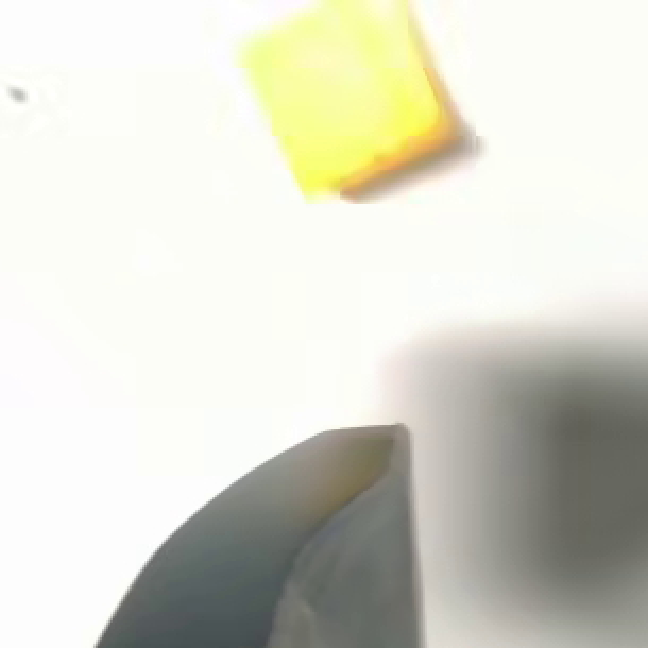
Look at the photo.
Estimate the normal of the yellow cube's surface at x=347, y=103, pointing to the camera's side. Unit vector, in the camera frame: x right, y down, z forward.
x=-0.21, y=0.18, z=-0.96

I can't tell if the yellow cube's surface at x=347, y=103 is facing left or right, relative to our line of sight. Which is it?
Left

